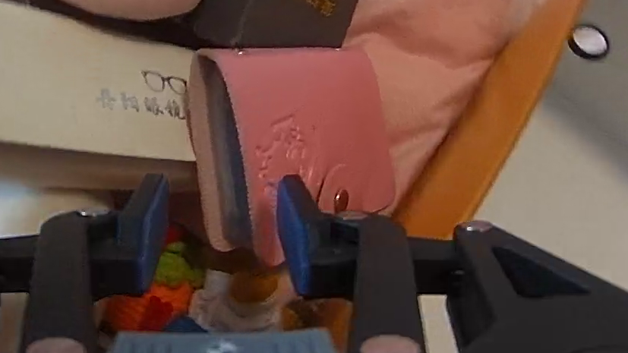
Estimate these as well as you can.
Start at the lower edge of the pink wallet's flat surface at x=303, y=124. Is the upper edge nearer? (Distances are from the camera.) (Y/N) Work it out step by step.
Normal (right, down, forward): [0.77, -0.13, -0.62]
Result: N

